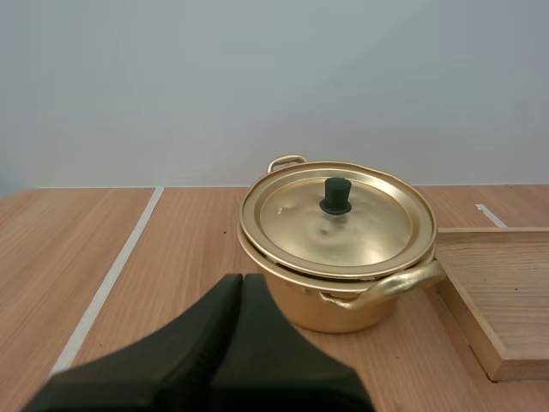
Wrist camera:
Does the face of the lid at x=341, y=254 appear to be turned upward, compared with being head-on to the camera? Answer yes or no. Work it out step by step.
Normal (right, down, forward): (-0.01, -0.84, -0.55)
Result: Yes.
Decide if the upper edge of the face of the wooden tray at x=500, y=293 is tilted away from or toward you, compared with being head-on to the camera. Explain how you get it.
Normal (right, down, forward): (0.00, -0.86, -0.52)
Result: Away from me.
